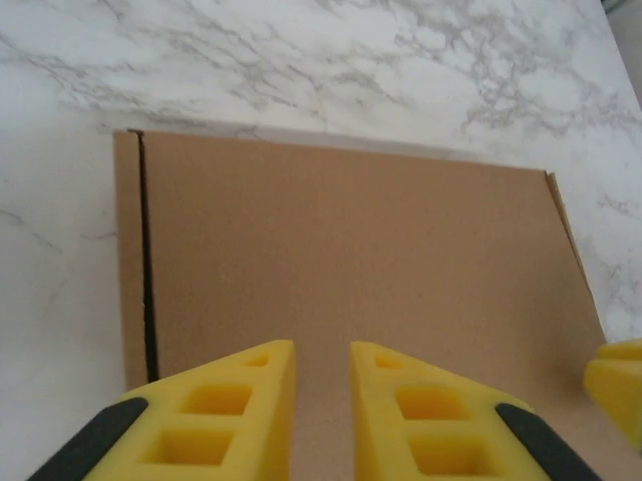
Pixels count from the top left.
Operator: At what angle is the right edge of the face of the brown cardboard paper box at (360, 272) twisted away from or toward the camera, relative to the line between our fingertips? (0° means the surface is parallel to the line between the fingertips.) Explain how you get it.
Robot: Normal (right, down, forward): [0.42, -0.28, -0.87]
Line between the fingertips: [1.00, 0.01, -0.01]
Result: Away from the camera by 25°.
